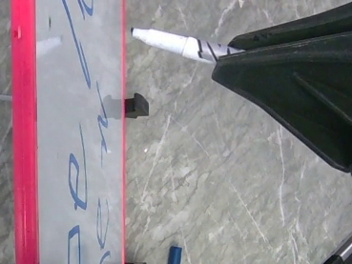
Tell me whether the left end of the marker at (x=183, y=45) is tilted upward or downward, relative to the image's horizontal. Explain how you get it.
Ends: left (x=131, y=32); right (x=238, y=59)
Result: Up
